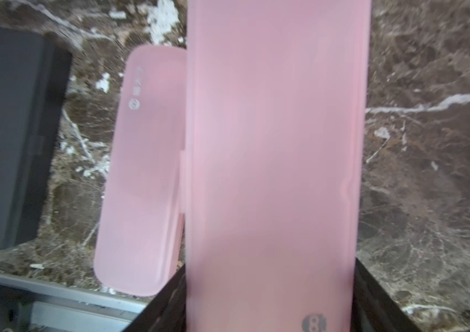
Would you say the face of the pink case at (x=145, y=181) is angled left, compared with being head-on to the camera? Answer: yes
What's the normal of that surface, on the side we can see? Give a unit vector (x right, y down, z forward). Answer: [-0.23, -0.02, -0.97]
